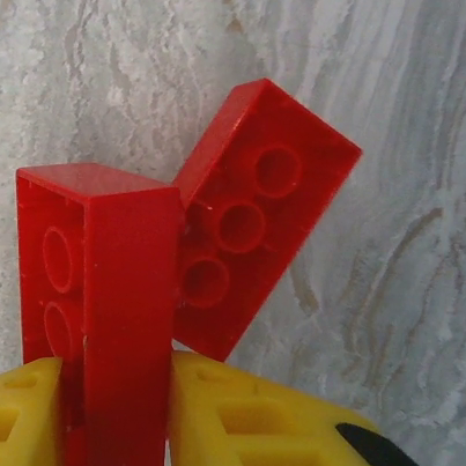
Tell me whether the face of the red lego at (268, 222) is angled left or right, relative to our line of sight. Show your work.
Normal (right, down, forward): [0.42, 0.17, -0.89]
Result: right
